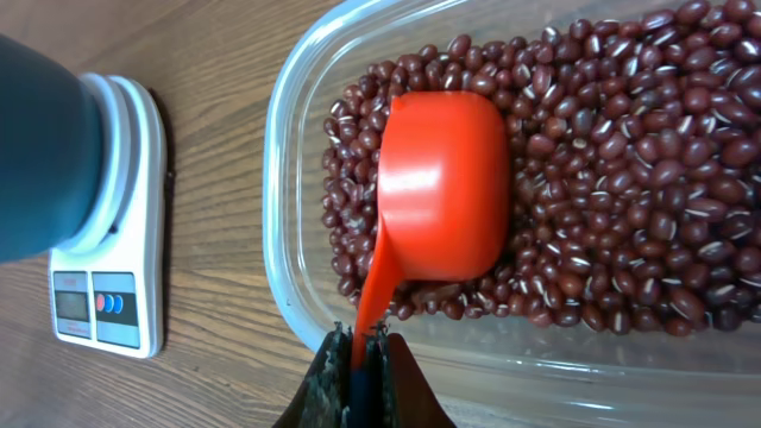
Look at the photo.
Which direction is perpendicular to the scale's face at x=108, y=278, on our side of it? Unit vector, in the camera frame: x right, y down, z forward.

(-0.50, 0.02, -0.86)

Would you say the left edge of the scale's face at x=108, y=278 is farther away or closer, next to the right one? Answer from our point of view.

Farther away

